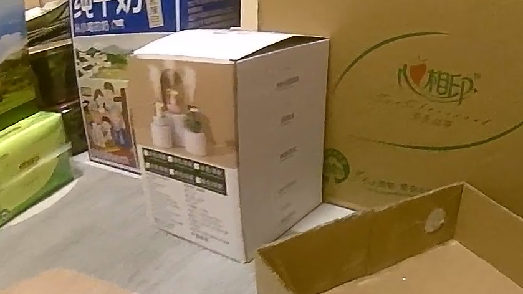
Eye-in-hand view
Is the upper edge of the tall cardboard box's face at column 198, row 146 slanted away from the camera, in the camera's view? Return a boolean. false
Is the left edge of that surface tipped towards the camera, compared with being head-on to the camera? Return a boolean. false
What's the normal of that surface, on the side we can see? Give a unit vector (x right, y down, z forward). [-0.60, 0.32, -0.73]
